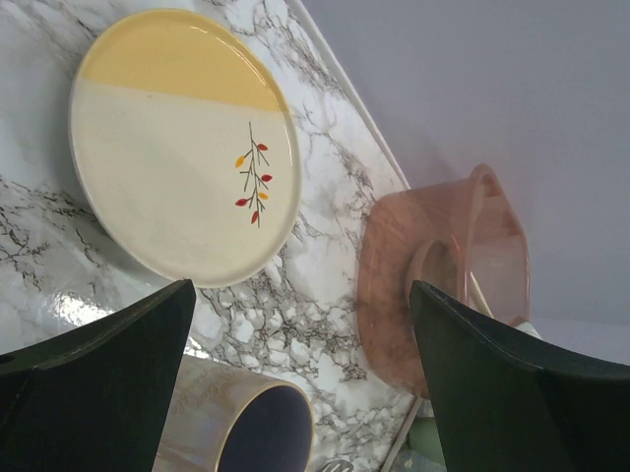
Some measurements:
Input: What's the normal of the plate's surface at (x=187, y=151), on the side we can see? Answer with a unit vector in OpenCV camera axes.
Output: [0.80, -0.03, -0.61]
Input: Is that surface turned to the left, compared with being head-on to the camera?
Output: no
